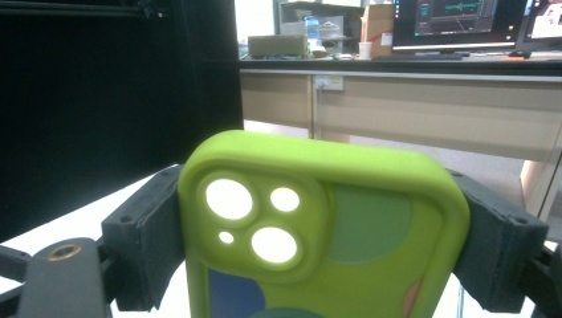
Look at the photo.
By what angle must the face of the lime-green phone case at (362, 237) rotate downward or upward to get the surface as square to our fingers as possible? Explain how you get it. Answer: Normal (right, down, forward): [-0.12, 0.31, -0.94]
Fingers: [0.00, -0.31, 0.95]
Result: 0 deg.
